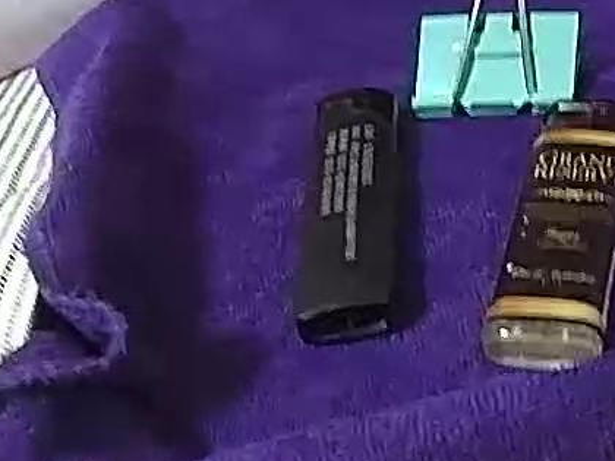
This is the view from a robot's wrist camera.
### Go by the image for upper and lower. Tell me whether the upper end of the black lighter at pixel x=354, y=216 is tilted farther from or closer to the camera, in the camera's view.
Farther from the camera

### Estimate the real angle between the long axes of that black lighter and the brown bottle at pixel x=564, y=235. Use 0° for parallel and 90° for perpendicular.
14 degrees

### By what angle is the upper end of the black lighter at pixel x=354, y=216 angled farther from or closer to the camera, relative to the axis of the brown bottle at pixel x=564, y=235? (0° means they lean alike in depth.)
5 degrees farther from the camera

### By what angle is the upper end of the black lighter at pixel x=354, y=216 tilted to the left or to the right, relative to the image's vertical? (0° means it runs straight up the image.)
4 degrees to the right

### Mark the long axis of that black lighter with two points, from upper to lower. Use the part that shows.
x=367, y=89 and x=347, y=344

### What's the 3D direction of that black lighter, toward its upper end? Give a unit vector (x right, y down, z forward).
x=0.05, y=-0.65, z=0.76

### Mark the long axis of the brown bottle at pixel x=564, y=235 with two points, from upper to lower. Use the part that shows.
x=593, y=99 and x=540, y=372

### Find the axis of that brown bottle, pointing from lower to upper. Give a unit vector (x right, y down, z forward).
x=0.28, y=-0.67, z=0.69

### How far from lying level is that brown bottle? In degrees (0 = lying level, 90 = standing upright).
1 degree

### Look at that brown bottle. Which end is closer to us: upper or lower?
The lower end

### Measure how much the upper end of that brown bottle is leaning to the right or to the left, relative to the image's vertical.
11 degrees to the right

